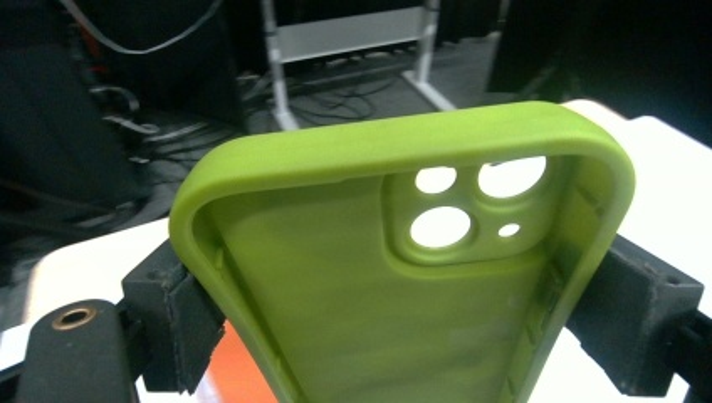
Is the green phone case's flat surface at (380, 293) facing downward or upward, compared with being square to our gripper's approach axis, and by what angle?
15 deg downward
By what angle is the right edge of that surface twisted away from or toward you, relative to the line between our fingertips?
4 deg away from me
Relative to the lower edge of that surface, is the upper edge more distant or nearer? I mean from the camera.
Nearer
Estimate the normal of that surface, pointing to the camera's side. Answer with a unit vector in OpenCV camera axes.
x=0.07, y=0.54, z=-0.84
